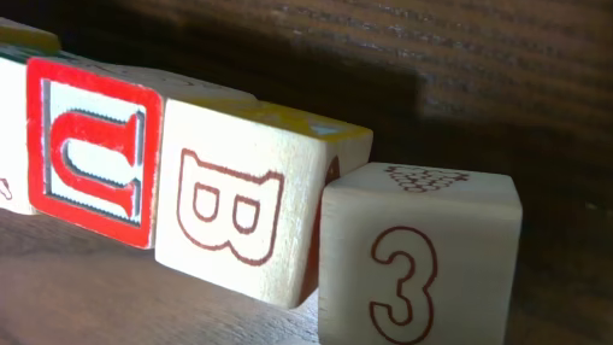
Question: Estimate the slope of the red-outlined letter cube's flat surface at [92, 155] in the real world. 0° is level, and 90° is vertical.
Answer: 2°.

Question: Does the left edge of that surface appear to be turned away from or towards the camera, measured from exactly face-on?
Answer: Away.

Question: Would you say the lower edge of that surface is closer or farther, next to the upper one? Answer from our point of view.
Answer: Farther.

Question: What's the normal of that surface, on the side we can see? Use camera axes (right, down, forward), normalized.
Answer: x=-0.43, y=0.12, z=-0.90

